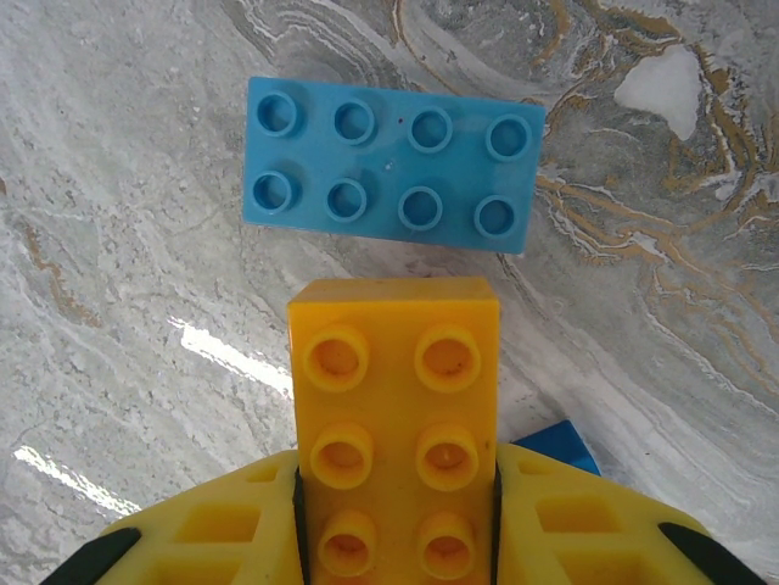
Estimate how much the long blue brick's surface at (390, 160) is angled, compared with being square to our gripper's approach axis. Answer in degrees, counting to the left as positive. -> 3
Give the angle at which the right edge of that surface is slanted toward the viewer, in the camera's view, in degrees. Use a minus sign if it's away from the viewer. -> 3
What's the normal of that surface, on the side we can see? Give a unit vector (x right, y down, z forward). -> (-0.06, 0.21, -0.98)
